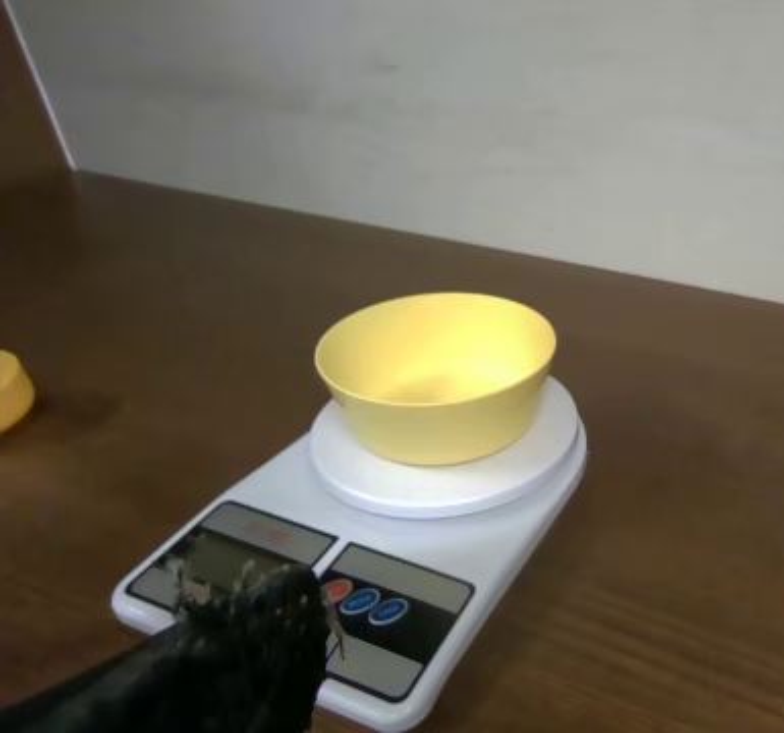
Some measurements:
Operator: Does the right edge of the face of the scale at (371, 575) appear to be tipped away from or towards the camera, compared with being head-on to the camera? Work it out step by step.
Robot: Normal (right, down, forward): [-0.18, -0.81, -0.56]
Result: Towards the camera
